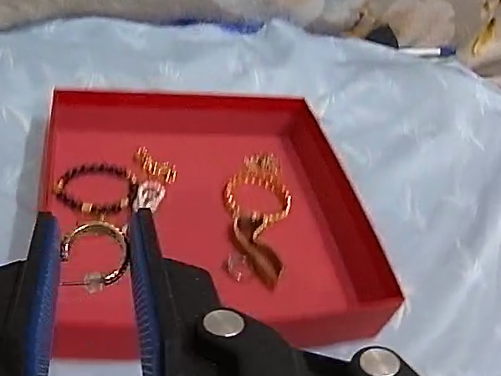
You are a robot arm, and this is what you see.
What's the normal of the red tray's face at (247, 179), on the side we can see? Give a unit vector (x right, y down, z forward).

x=0.24, y=-0.71, z=-0.67

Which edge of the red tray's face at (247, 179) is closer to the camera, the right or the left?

The left edge

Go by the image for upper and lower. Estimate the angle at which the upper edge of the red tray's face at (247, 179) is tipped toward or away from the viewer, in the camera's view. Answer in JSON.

{"direction": "away", "degrees": 48}

